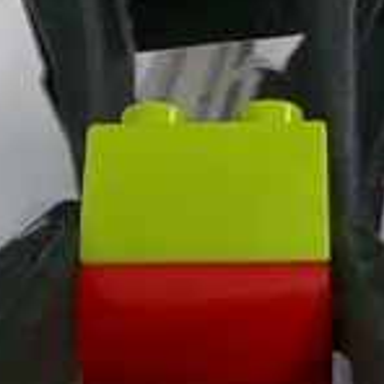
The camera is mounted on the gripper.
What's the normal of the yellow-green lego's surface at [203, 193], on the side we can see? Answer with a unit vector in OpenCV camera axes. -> x=-0.13, y=-0.33, z=-0.93
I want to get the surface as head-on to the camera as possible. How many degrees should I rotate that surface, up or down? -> Turn it 20° down
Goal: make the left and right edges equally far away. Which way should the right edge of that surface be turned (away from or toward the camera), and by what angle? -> Turn it 7° away from the camera
